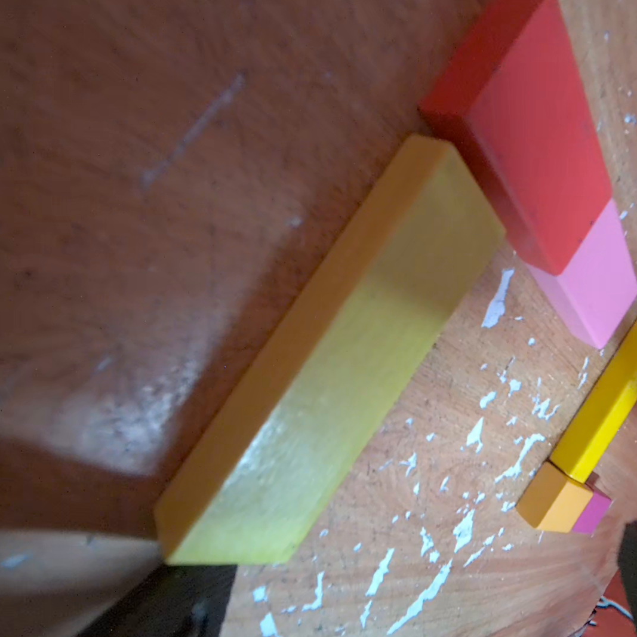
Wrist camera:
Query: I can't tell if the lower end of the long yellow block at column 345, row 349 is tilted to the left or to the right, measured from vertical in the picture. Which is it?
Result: left
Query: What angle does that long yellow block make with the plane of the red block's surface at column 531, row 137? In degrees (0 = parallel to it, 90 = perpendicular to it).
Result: 1 deg
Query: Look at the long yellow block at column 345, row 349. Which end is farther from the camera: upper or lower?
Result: the lower end
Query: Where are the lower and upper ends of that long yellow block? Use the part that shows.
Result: column 194, row 579 and column 468, row 159
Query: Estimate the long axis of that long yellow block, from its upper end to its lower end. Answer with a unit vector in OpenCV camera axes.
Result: [-0.56, 0.82, 0.10]
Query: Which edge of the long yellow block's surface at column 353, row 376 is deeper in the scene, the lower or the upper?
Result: the lower edge
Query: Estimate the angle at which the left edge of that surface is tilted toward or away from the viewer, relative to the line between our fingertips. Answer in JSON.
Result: {"direction": "toward", "degrees": 37}
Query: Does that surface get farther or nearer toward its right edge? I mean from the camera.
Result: farther
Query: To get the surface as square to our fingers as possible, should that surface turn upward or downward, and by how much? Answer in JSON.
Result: {"turn": "up", "degrees": 2}
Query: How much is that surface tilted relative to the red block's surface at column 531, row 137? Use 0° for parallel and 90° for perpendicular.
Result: 3 deg
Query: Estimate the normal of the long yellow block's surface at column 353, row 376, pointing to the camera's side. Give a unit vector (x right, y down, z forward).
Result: [0.40, 0.39, -0.83]
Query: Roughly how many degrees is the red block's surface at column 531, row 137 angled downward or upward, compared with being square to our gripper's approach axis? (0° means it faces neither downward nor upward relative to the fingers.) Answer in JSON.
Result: {"direction": "down", "degrees": 5}
